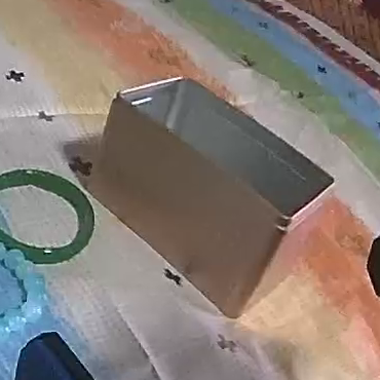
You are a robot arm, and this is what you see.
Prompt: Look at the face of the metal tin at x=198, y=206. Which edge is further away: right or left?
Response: the left edge

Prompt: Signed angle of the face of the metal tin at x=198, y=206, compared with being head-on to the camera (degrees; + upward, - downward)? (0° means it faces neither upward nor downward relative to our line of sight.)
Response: -16

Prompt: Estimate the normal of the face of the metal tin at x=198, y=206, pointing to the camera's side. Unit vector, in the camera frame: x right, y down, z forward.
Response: (-0.52, 0.22, -0.83)

